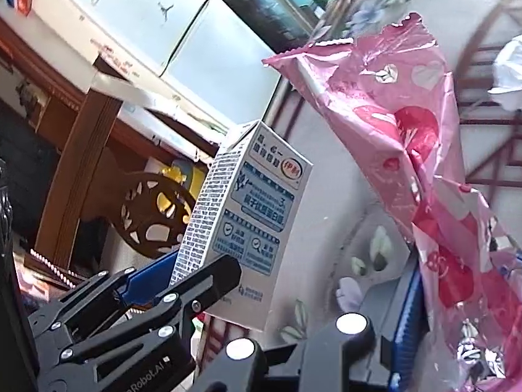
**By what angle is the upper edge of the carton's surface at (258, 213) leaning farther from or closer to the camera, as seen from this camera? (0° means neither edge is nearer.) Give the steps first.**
Normal (right, down, forward): [0.54, 0.04, -0.84]
Result: 5° closer

